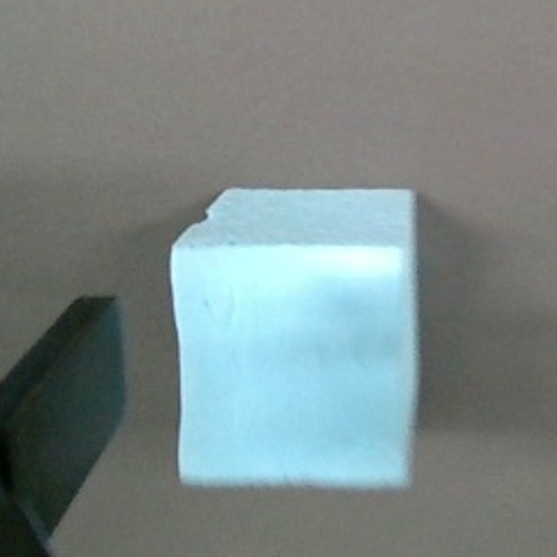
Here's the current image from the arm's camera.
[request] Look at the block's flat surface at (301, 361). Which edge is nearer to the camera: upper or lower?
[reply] The upper edge.
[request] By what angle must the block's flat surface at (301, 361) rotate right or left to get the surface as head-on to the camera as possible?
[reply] Turn it right by 6°.
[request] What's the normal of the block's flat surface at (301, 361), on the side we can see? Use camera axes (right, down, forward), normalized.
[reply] x=-0.12, y=0.36, z=-0.93
